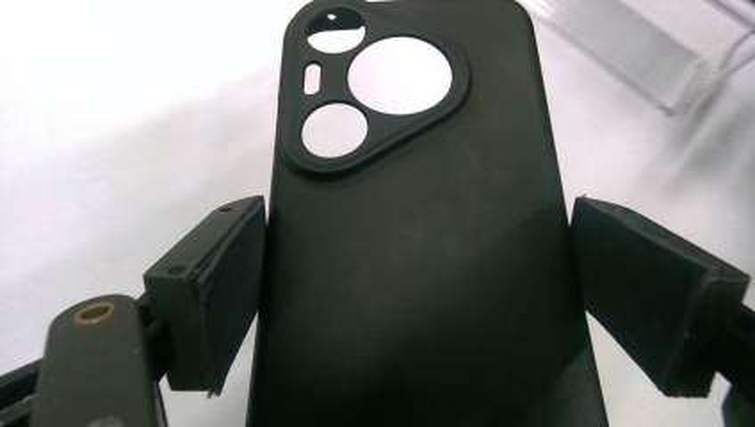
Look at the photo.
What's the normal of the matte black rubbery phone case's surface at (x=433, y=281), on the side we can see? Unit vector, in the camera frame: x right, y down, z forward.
(-0.10, -0.30, -0.95)
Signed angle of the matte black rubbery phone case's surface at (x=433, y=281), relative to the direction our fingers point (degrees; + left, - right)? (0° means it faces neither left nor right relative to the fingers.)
7
